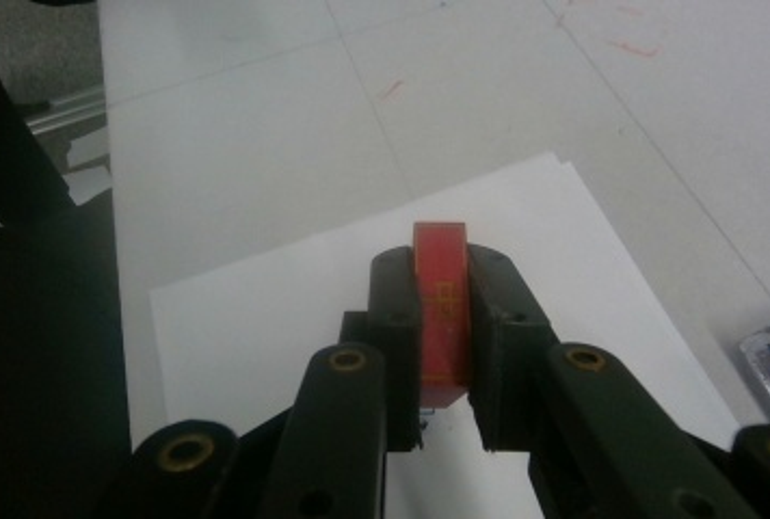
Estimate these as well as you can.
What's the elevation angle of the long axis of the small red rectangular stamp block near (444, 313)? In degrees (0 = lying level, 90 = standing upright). 0 deg
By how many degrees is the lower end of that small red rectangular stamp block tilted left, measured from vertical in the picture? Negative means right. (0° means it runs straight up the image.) -2
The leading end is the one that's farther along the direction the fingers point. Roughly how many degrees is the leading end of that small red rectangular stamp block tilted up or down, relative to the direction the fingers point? up by 45 deg
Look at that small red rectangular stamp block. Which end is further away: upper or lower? upper
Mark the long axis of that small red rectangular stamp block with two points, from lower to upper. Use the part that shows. (447, 407) and (441, 223)
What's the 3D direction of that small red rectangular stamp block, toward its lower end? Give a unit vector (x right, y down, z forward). (-0.03, 0.89, -0.45)
